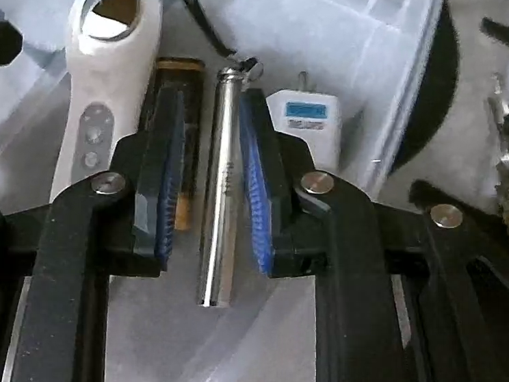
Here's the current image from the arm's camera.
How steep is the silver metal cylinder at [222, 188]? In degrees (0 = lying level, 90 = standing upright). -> 1 deg.
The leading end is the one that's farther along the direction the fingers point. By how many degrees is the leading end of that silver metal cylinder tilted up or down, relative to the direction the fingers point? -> Up by 39 deg.
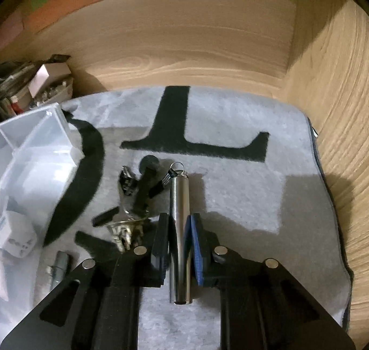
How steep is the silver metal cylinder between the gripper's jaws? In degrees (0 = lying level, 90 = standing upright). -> 2 deg.
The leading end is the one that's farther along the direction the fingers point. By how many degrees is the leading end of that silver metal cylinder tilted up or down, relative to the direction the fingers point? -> Up by 43 deg.
